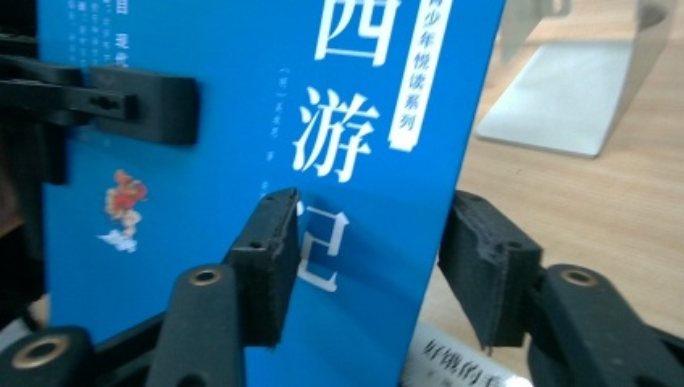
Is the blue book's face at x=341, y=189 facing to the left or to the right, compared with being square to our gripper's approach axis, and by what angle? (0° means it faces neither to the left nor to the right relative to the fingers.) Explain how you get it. Normal (right, down, forward): (-0.34, 0.13, -0.93)
Fingers: (-0.01, -0.31, 0.95)
Result: left by 21 deg
